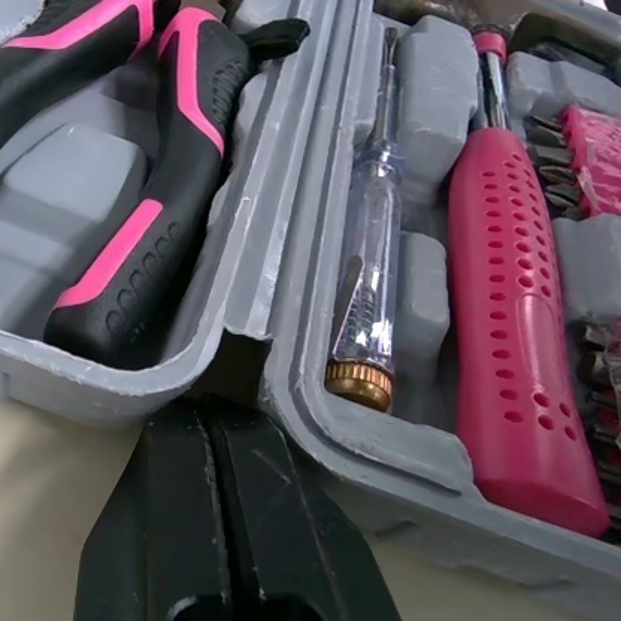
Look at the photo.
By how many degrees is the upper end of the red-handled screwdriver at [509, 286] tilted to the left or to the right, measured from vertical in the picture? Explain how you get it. Ends: upper [485, 30]; lower [530, 532]
Result: 5 degrees left
